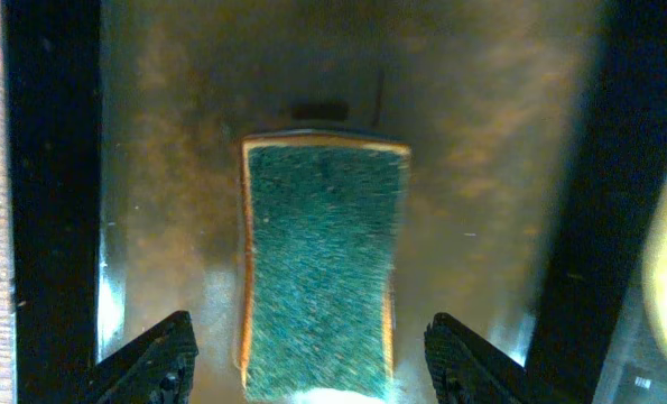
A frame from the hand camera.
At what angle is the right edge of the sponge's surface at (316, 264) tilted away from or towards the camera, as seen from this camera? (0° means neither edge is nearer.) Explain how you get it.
Normal (right, down, forward): [0.08, 0.20, -0.98]
Result: 2 degrees away from the camera
